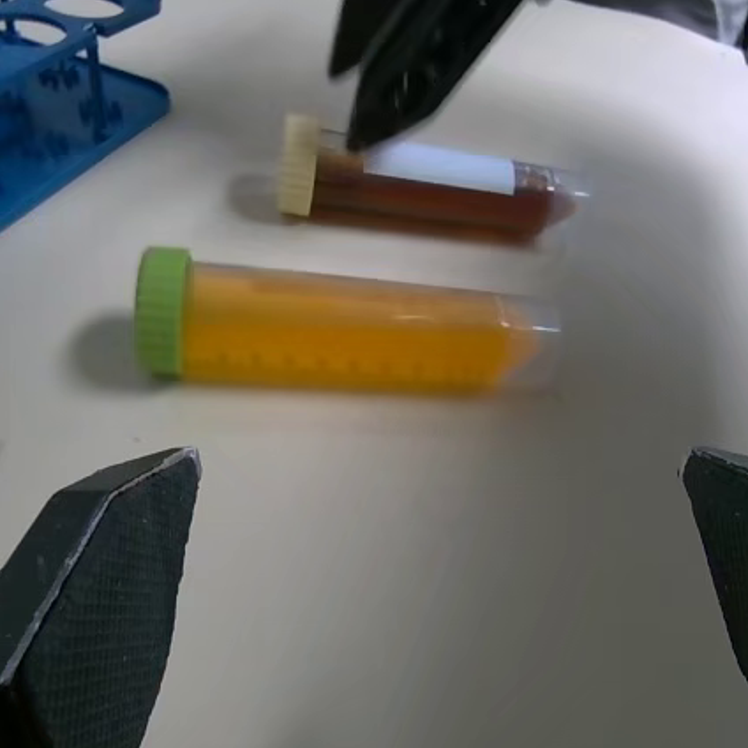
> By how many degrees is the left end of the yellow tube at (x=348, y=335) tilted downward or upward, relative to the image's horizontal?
Up by 4 deg
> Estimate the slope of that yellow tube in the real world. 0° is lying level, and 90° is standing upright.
1 deg
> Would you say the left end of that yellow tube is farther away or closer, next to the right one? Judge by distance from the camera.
Closer
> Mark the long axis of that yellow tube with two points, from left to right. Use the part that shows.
(x=135, y=321) and (x=555, y=348)
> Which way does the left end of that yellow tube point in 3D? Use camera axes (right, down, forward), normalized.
[-0.98, -0.05, -0.19]
